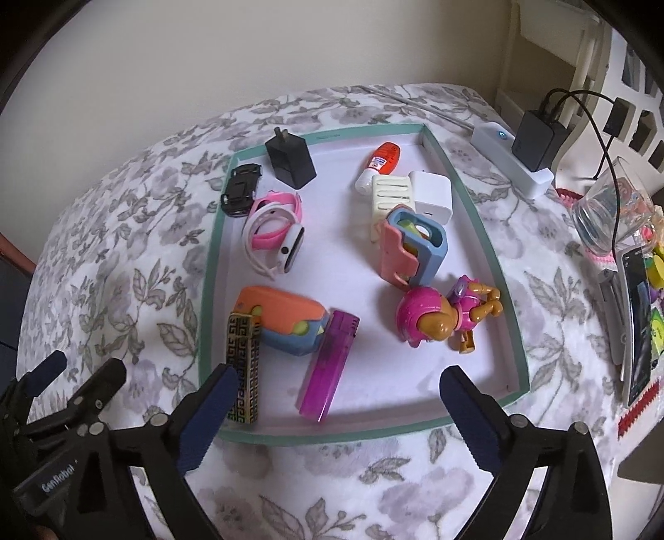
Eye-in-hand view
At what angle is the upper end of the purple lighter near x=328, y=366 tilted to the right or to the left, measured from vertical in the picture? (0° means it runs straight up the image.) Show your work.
Ends: upper x=346, y=312; lower x=310, y=419
Result: Right by 19°.
